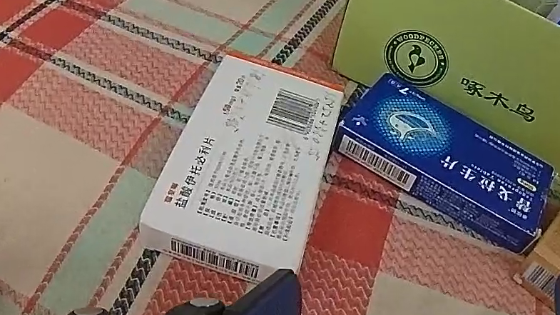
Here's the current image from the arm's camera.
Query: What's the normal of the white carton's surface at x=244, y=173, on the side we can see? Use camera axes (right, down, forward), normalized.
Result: (0.17, -0.64, -0.75)
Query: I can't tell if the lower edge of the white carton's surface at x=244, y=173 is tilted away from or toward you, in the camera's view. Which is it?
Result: toward
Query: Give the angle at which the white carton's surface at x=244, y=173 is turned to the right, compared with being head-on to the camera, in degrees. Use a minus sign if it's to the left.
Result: 9
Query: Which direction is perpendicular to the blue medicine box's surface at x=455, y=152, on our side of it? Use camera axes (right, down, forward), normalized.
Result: (0.14, -0.64, -0.76)
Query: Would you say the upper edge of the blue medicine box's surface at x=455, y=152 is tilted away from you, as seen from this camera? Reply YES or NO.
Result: YES
